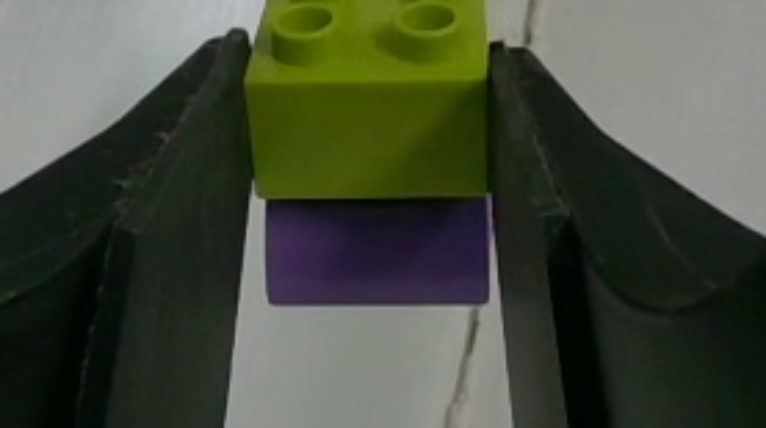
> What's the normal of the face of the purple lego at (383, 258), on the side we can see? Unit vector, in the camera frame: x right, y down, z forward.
(-0.04, 0.46, -0.89)
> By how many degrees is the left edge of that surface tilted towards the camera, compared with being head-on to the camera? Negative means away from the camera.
-3
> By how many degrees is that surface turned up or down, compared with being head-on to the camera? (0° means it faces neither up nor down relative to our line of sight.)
30° down
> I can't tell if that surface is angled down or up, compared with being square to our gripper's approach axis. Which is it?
up
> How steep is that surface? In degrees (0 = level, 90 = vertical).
38°
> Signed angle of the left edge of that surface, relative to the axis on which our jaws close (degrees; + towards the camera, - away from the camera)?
-1
